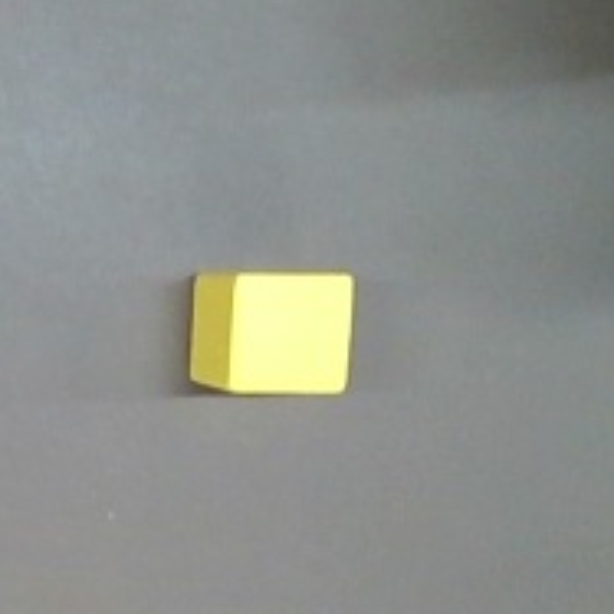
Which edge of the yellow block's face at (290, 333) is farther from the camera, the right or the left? Right.
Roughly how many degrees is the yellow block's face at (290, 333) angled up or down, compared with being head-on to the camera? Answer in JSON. {"direction": "up", "degrees": 1}
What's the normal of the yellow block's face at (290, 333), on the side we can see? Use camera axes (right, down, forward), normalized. [0.39, -0.03, -0.92]
